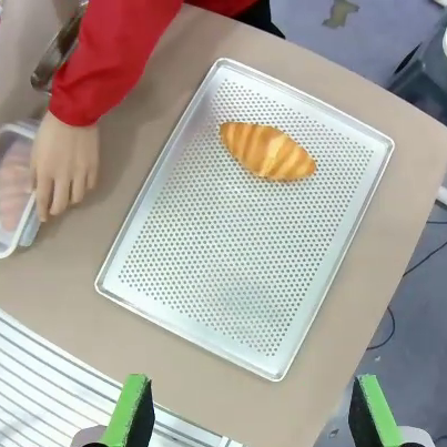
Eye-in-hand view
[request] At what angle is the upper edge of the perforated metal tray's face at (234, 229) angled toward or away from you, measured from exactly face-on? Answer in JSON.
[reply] {"direction": "away", "degrees": 7}
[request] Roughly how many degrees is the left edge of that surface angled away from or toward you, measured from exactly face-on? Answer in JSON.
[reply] {"direction": "away", "degrees": 1}
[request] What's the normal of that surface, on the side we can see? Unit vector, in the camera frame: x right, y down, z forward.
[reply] (-0.05, -0.14, -0.99)
